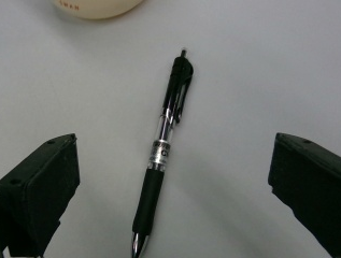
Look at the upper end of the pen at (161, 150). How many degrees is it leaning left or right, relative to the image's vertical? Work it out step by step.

Ends: upper (187, 49); lower (133, 257)
Result: right by 15 degrees

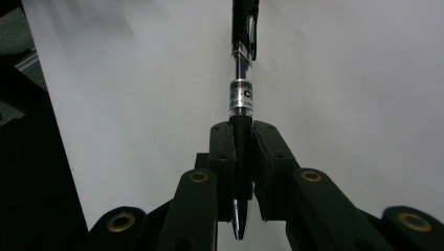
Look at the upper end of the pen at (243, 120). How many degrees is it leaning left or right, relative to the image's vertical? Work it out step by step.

Ends: upper (242, 0); lower (242, 239)
Result: 0 degrees

